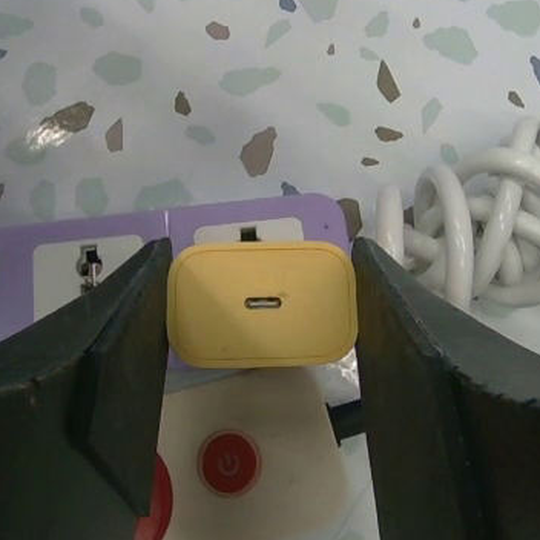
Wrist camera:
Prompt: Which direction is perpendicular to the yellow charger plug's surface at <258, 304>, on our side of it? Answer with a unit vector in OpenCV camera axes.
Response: [0.02, -0.17, -0.99]

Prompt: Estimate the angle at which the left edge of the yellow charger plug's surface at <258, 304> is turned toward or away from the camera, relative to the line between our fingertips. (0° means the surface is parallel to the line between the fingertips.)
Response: Toward by 1 deg.

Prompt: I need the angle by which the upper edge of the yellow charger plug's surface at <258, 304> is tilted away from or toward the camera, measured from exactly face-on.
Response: Away by 7 deg.

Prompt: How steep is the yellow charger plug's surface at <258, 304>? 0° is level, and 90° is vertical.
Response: 1 deg.

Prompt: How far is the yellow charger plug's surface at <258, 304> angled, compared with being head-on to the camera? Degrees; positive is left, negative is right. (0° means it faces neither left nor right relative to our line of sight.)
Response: 0

